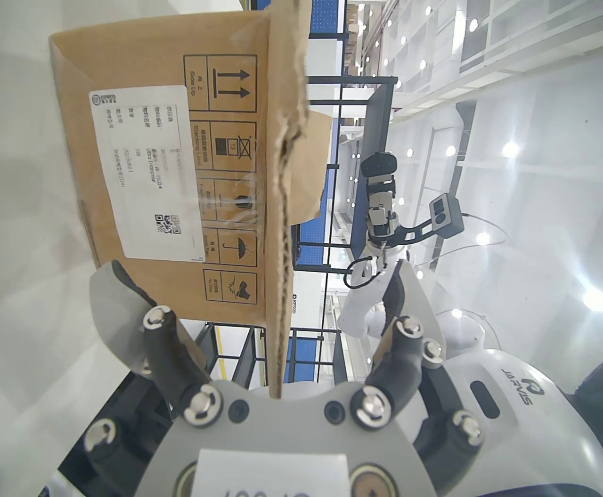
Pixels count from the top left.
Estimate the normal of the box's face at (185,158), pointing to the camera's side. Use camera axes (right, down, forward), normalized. (0.00, 0.39, -0.92)
